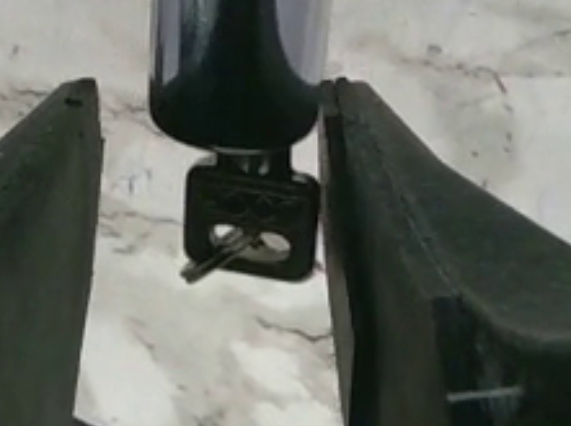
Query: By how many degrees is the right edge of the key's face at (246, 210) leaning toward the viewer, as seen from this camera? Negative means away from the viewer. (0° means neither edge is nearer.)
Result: 9
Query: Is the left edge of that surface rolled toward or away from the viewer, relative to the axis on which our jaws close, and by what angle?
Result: 7° away
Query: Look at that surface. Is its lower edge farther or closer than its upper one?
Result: farther
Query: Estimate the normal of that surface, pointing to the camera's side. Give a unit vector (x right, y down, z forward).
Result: [-0.10, 0.55, -0.83]
